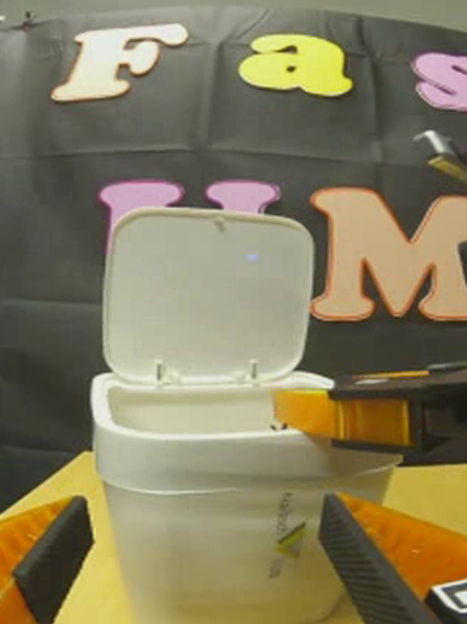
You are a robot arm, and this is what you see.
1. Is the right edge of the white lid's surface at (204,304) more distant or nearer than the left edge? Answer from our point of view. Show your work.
Normal (right, down, forward): [0.28, 0.22, -0.93]
Result: More distant.
